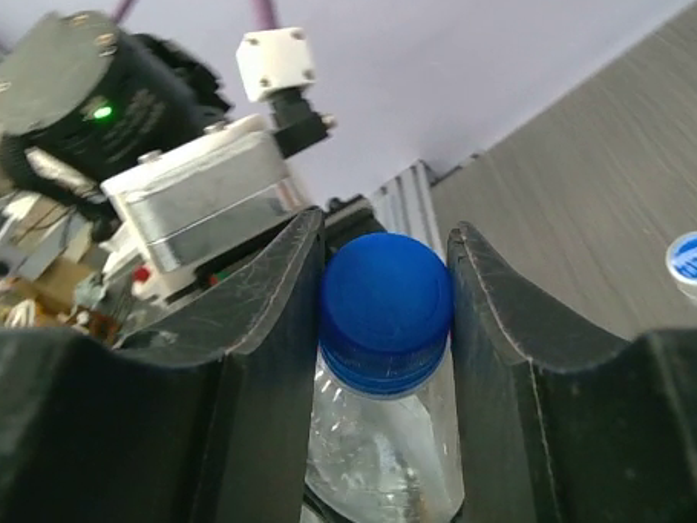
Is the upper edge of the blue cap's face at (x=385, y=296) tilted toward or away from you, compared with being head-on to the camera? away
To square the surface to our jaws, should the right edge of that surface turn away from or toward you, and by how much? turn it toward me by 6 degrees
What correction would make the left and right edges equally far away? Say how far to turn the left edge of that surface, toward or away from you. turn it away from me by 6 degrees
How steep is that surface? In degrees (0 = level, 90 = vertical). 48 degrees
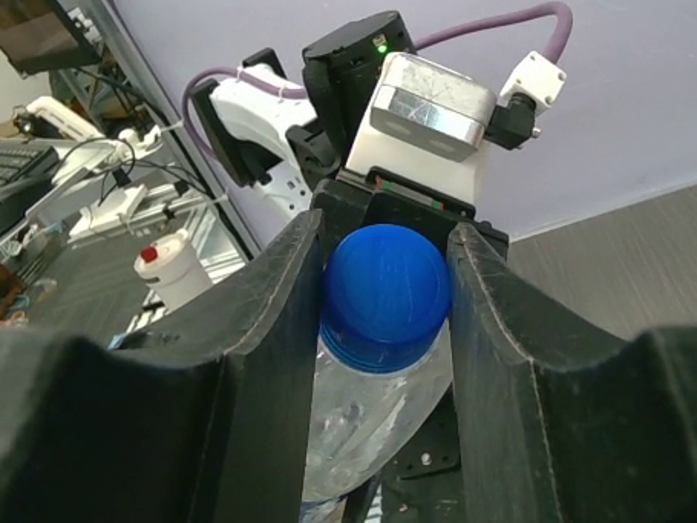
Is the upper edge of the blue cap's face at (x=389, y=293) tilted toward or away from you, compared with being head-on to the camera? away
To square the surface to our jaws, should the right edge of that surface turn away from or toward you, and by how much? turn it toward me by 7 degrees
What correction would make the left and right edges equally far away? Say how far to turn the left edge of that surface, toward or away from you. turn it away from me by 7 degrees
